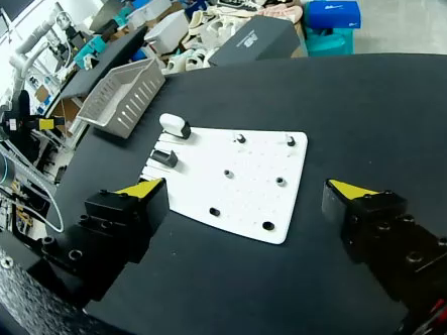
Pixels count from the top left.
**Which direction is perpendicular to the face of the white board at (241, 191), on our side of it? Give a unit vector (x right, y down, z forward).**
x=-0.47, y=-0.41, z=-0.78

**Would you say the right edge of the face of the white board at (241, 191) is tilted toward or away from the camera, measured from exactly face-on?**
Toward.

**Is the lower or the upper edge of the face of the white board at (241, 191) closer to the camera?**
Lower.

